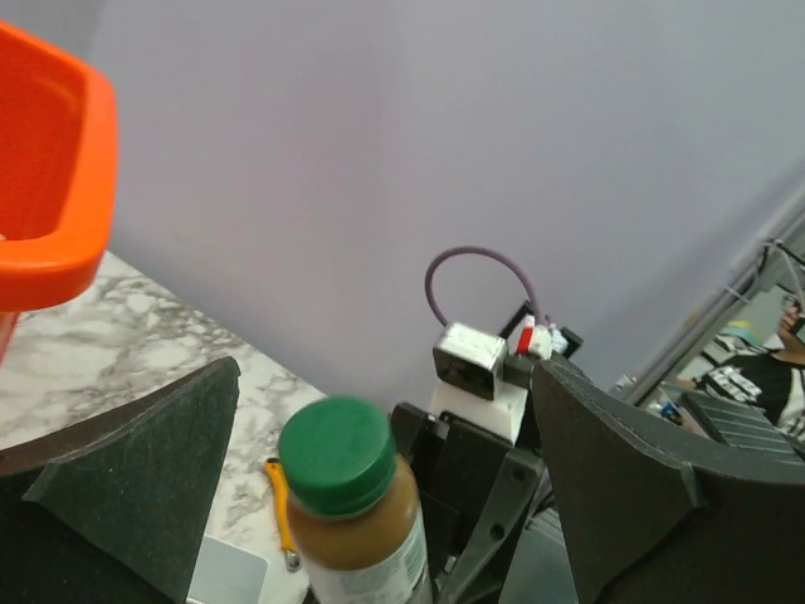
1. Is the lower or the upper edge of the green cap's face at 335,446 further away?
Upper.
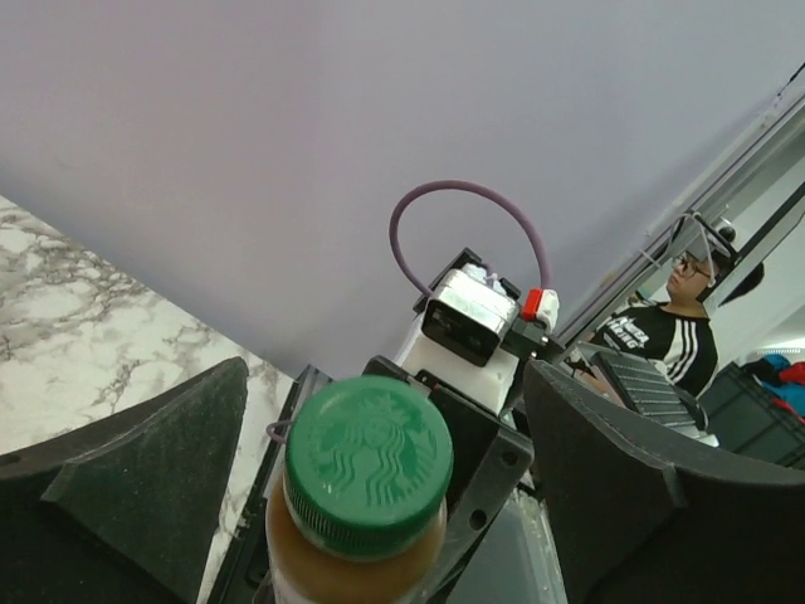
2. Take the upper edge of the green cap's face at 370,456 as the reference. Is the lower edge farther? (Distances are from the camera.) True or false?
False.
